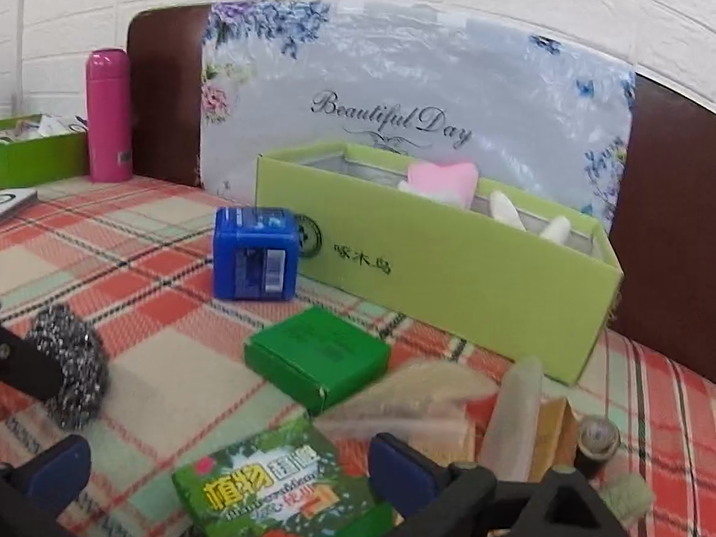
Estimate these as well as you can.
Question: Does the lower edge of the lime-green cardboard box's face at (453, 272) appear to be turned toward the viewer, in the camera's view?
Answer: No.

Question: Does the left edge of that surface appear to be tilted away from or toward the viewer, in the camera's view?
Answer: Away.

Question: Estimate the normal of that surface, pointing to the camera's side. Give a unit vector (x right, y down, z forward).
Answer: [-0.42, 0.33, -0.85]

